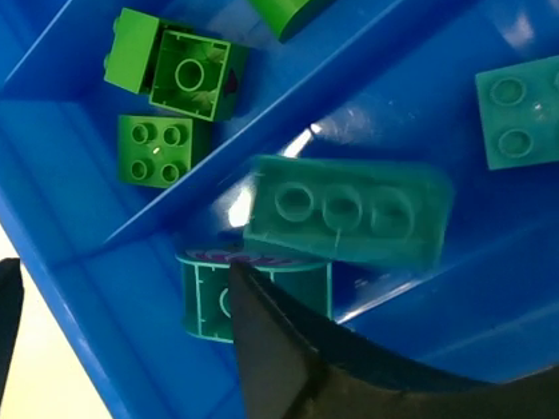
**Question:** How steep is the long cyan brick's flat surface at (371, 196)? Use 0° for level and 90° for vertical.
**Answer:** 10°

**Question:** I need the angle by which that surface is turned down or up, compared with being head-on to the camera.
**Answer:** 2° down

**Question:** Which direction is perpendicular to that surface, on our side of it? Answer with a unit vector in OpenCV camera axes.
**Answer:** [-0.20, 0.05, -0.98]

